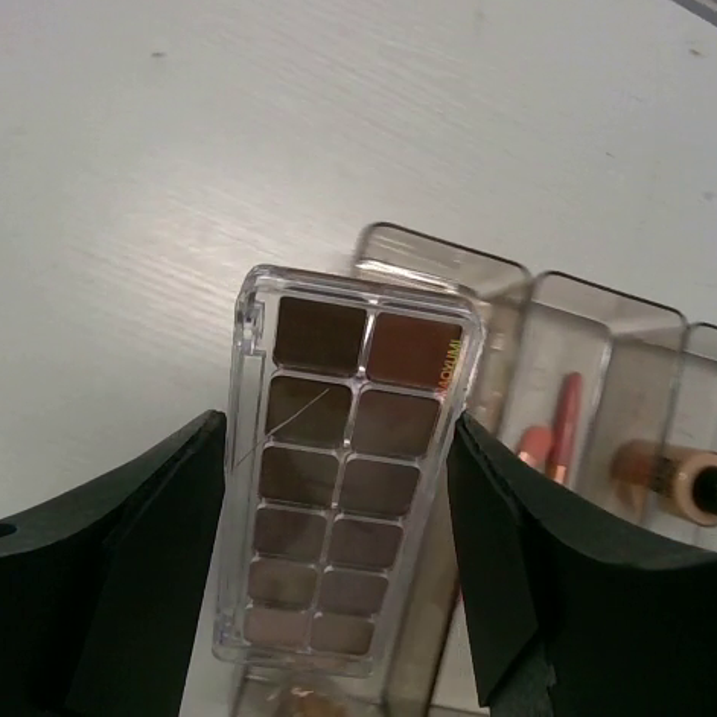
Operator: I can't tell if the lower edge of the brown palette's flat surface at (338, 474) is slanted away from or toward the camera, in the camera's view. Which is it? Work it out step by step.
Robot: Normal (right, down, forward): [0.02, 0.43, -0.90]
Result: Away from the camera
